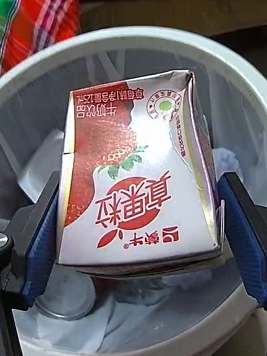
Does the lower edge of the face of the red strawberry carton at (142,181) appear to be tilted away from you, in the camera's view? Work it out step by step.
Normal (right, down, forward): x=-0.21, y=-0.41, z=-0.89
Result: No.
